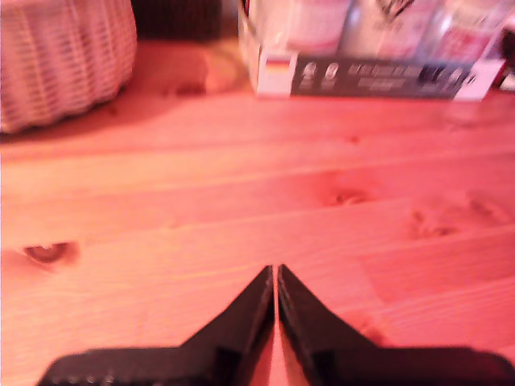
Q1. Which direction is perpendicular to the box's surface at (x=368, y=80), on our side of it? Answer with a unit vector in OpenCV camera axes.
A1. (0.14, 0.73, -0.67)

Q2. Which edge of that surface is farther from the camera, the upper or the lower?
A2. lower

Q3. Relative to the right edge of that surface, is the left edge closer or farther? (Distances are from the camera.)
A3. closer

